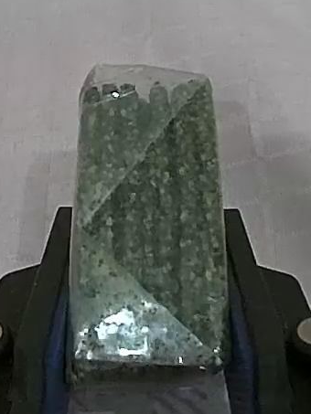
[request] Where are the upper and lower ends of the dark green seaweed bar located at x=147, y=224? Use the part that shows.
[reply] x=153, y=65 and x=140, y=382
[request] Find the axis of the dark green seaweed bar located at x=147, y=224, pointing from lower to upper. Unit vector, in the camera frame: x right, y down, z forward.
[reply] (0.03, -0.92, 0.39)
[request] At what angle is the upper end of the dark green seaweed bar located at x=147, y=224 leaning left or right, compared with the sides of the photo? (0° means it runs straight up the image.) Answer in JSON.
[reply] {"direction": "right", "degrees": 2}
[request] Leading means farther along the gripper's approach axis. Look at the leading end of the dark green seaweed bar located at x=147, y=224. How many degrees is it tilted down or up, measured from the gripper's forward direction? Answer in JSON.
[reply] {"direction": "up", "degrees": 40}
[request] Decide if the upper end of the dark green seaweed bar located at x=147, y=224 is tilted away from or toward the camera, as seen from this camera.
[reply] Away.
